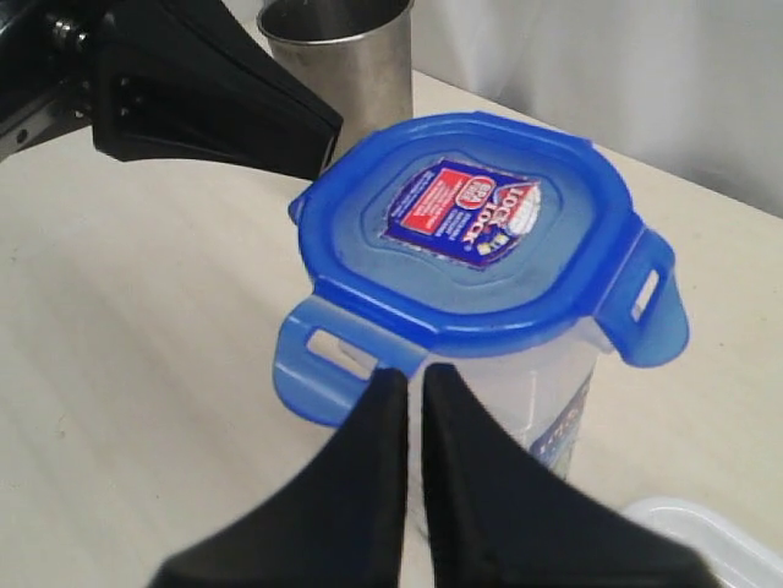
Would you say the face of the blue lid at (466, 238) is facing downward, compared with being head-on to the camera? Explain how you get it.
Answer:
Normal (right, down, forward): [-0.11, -0.68, -0.73]
Result: No
